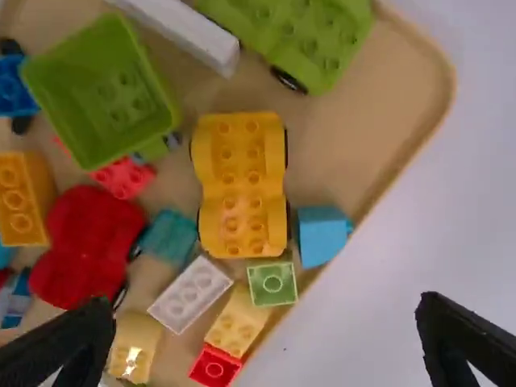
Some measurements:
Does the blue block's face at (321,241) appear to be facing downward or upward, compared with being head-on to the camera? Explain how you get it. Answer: Normal (right, down, forward): [-0.05, 0.23, -0.97]
Result: down
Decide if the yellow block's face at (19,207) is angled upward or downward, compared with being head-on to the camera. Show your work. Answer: Normal (right, down, forward): [-0.05, 0.21, -0.98]
Result: down
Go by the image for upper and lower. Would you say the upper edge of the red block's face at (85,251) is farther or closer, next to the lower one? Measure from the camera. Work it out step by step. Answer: Normal (right, down, forward): [-0.08, 0.18, -0.98]
Result: closer
